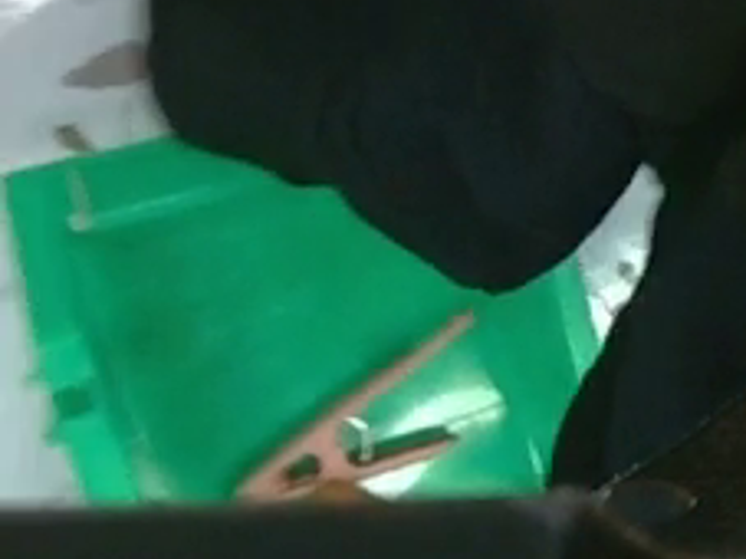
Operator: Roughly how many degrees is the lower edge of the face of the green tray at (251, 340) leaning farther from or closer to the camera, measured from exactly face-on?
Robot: 4° farther from the camera
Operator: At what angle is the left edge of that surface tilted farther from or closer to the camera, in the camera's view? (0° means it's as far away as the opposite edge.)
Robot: 2° closer to the camera
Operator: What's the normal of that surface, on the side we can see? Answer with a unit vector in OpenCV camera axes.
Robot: x=0.11, y=0.04, z=-0.99
